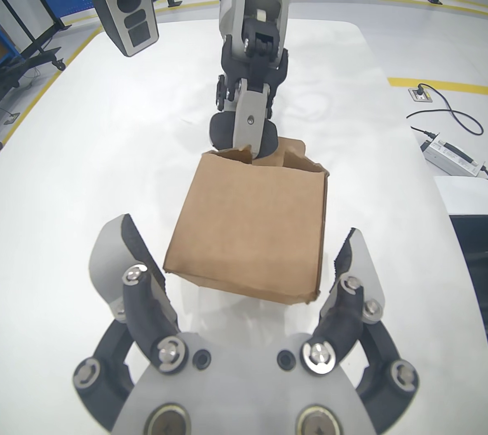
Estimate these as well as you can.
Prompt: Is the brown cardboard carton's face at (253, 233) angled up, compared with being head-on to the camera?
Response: Yes

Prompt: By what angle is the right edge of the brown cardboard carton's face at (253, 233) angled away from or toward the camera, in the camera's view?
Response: 0 deg

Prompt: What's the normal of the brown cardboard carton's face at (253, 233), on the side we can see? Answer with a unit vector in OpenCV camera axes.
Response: [-0.05, -0.39, -0.92]

